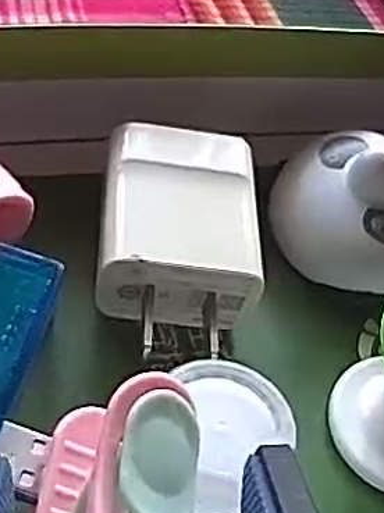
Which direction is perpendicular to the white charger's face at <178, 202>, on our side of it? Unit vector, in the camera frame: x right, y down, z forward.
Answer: [0.24, -0.60, -0.77]
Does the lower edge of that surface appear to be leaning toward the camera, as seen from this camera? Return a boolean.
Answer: true
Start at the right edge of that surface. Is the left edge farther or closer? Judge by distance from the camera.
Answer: closer
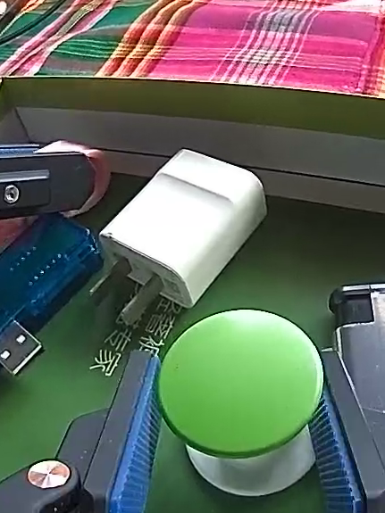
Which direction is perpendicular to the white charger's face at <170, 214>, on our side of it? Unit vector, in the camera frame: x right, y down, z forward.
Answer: [-0.21, -0.59, -0.78]
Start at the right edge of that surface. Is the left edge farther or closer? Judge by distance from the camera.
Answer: farther
